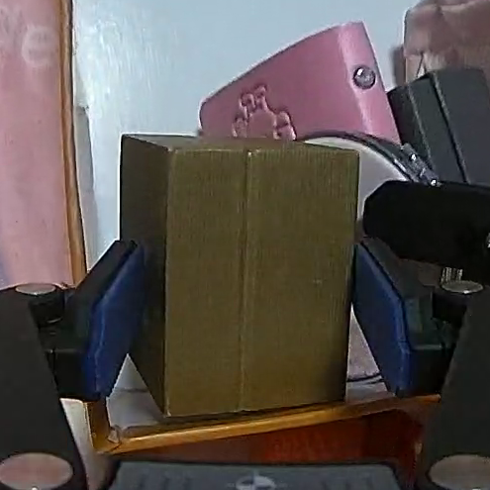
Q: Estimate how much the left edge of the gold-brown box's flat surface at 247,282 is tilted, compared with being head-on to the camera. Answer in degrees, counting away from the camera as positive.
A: -15
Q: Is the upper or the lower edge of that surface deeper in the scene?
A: the lower edge
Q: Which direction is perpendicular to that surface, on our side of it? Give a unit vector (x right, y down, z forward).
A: (0.24, 0.23, -0.94)
